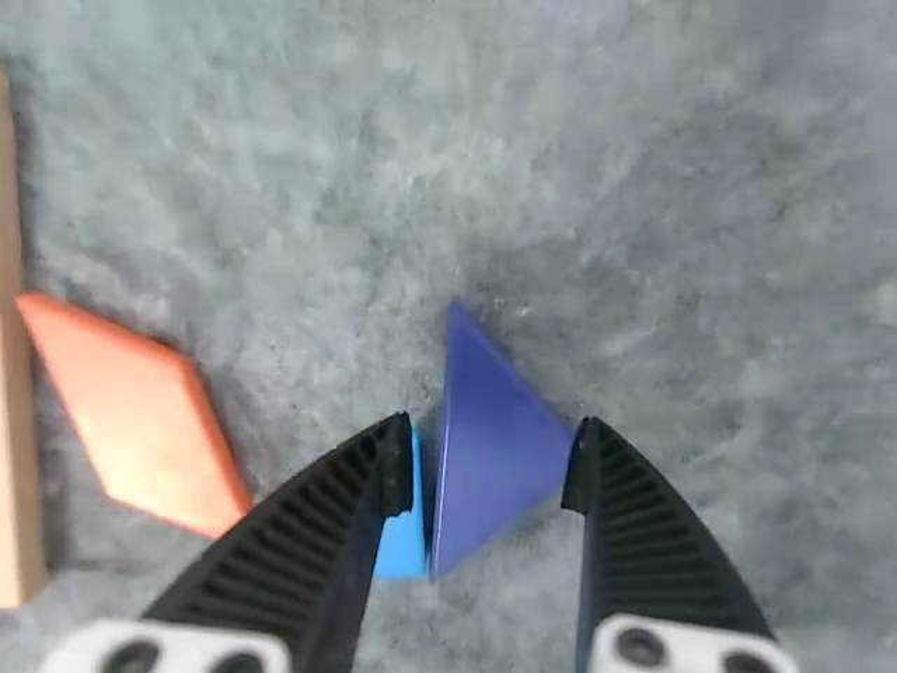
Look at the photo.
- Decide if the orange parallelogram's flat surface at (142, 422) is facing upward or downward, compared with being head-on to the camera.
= Downward
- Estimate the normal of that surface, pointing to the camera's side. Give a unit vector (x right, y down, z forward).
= [0.05, 0.17, -0.98]
